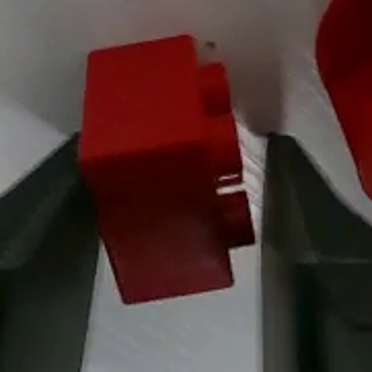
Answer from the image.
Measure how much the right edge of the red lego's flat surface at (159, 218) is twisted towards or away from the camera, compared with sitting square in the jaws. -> 3 degrees away
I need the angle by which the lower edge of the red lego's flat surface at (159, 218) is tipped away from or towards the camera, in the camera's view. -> 48 degrees away
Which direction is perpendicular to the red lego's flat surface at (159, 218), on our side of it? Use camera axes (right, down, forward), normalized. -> [0.03, 0.71, -0.70]
